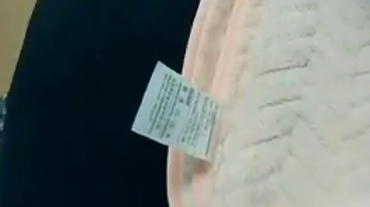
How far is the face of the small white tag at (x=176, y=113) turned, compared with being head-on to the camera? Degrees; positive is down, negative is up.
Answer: -3
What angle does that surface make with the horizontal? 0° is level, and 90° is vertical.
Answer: 62 deg
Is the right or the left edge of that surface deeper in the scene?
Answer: right
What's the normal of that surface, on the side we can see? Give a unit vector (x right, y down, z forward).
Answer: x=0.74, y=-0.06, z=-0.67
